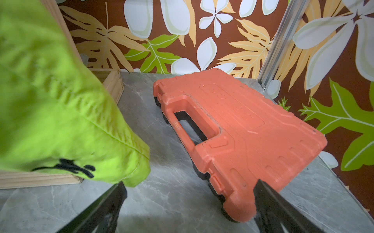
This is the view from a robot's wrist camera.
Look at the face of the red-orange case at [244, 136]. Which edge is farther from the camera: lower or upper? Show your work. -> Normal (right, down, forward): [0.07, -0.74, -0.67]
Result: Upper
